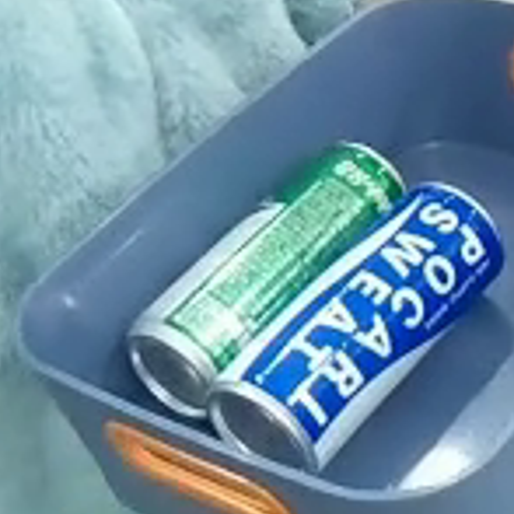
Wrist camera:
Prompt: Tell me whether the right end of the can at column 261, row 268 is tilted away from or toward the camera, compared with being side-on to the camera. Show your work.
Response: Ends: right column 384, row 156; left column 141, row 382
Axis, left to right (right, down, forward): [0.64, -0.61, 0.47]
Result: away from the camera

